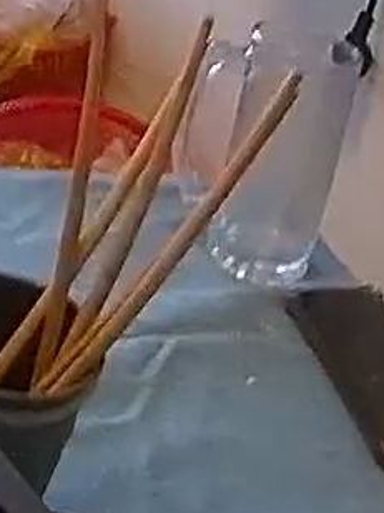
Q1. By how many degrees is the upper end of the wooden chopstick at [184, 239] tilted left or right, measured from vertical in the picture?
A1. 37 degrees right

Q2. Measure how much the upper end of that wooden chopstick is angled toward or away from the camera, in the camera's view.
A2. 1 degree toward

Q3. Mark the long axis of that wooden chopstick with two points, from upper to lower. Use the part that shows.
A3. [299, 75] and [55, 393]

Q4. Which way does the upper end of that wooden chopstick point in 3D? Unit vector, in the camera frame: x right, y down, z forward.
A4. (0.65, -0.76, -0.03)

